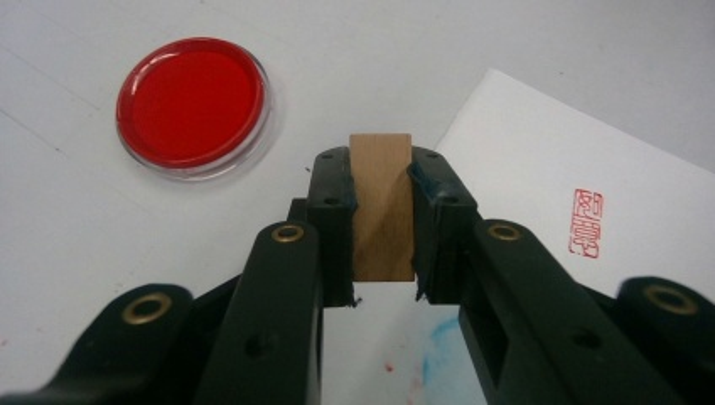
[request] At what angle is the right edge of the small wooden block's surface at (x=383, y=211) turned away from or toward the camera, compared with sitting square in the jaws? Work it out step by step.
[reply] Normal (right, down, forward): (0.02, 0.00, -1.00)
Line between the fingertips: (1.00, 0.00, 0.00)
Result: Away by 1°
